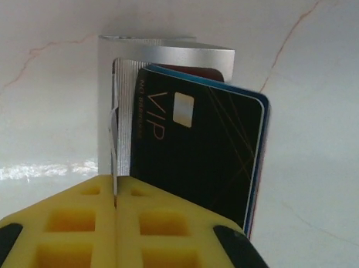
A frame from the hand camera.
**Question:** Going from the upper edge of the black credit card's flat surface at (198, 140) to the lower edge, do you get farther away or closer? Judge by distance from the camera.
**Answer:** farther away

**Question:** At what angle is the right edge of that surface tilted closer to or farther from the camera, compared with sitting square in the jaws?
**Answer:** 50 degrees closer

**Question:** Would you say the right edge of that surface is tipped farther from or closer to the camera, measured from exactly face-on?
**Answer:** closer

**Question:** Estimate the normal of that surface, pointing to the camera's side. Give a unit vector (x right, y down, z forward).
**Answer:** [-0.62, 0.20, -0.76]

